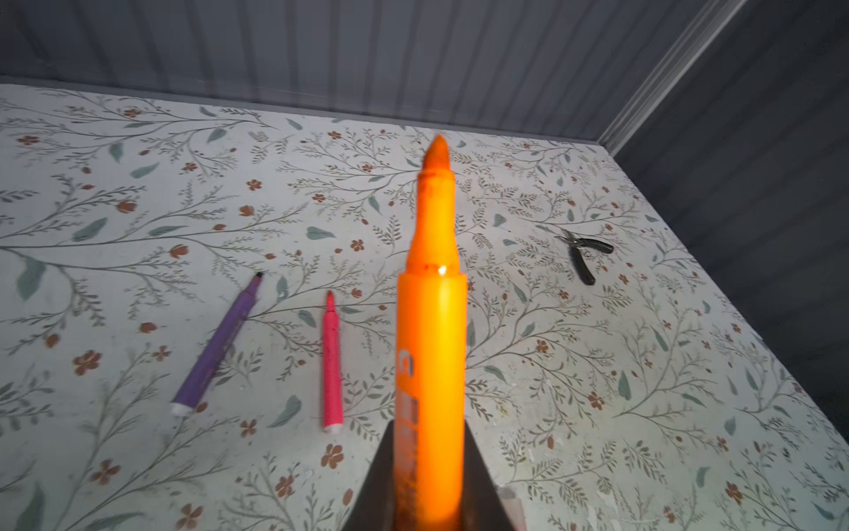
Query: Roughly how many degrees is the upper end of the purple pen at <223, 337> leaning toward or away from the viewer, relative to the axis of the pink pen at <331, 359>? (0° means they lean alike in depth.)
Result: Toward the viewer by 6 degrees.
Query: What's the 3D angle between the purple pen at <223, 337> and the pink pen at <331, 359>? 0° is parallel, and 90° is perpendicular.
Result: 22 degrees.
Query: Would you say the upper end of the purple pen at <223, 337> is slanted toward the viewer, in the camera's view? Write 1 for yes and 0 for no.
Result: 0
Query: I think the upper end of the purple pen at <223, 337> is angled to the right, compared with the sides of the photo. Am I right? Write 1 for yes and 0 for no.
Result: 1
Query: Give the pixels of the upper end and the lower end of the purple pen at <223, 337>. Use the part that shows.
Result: <262, 273> and <175, 415>
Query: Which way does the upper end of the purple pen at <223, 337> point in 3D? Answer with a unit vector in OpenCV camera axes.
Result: (0.17, -0.76, 0.63)
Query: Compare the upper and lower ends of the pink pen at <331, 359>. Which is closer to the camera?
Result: The lower end.
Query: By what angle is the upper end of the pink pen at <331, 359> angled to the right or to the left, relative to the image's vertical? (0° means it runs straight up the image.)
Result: To the left by 1 degree.
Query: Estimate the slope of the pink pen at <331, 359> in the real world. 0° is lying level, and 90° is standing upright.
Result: 0 degrees.
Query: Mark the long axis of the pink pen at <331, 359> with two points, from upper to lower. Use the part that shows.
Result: <329, 291> and <333, 434>
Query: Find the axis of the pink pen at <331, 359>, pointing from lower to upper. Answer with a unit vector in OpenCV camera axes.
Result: (-0.19, -0.82, 0.53)
